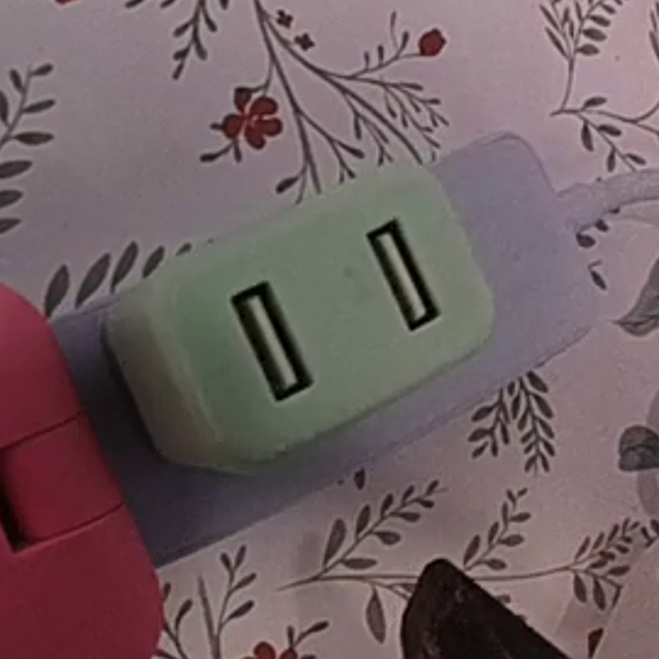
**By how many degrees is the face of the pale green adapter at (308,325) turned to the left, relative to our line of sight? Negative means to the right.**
-20

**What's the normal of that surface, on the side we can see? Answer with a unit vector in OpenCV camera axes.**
[0.36, -0.11, -0.93]

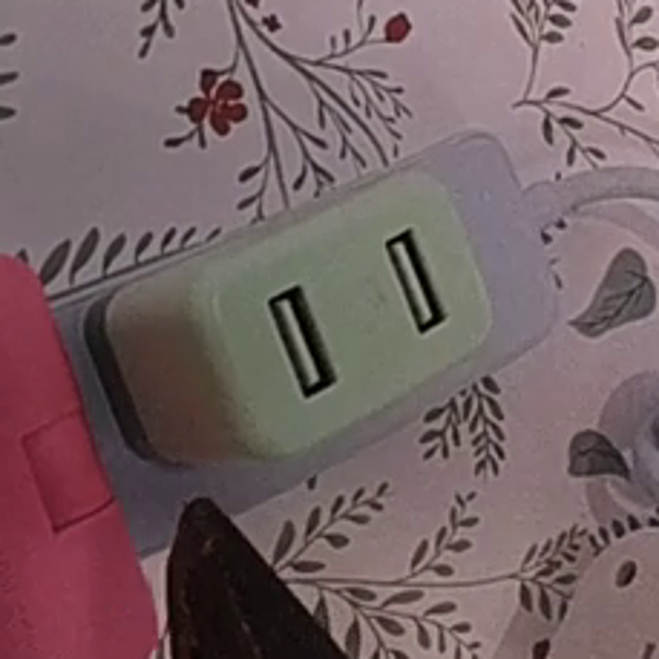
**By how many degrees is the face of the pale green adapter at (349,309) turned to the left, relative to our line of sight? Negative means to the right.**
-31

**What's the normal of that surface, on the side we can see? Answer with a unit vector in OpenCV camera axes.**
[0.49, -0.09, -0.87]

